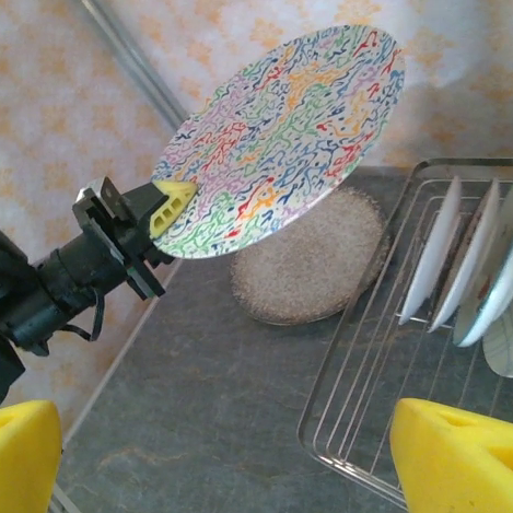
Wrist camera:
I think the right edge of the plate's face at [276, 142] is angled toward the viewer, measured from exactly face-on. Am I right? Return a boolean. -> true
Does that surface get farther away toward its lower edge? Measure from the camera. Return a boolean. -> false
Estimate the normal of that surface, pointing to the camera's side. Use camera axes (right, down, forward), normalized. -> x=-0.55, y=-0.53, z=-0.65
